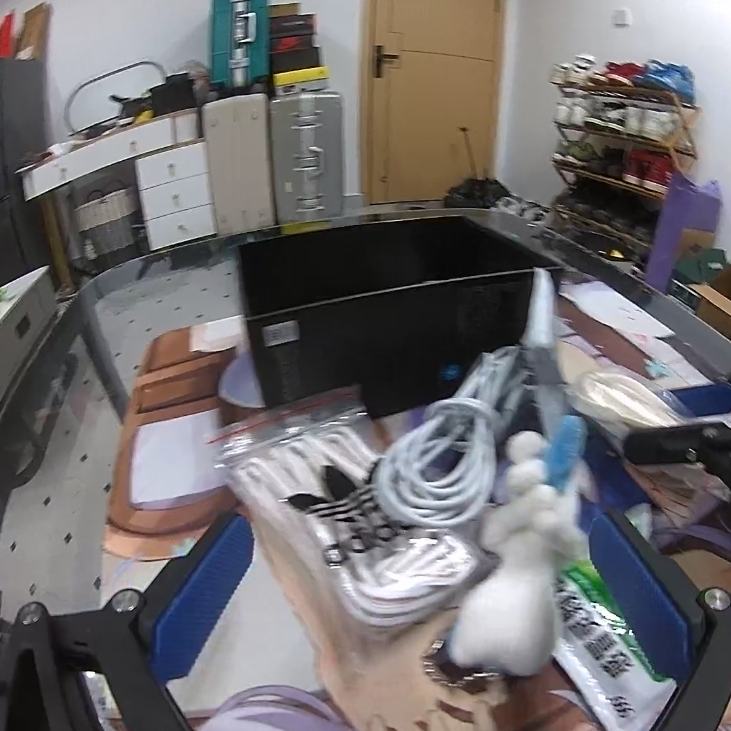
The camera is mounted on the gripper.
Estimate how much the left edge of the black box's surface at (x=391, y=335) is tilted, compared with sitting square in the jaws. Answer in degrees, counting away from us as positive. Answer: -26
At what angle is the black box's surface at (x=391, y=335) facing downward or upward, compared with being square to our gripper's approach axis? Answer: 24 degrees downward.
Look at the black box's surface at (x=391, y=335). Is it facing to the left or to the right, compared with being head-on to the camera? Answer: To the right.
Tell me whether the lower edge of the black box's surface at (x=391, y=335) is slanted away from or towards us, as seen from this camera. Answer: Away from us.
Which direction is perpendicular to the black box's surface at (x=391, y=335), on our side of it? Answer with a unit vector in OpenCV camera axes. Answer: (0.34, 0.52, -0.79)
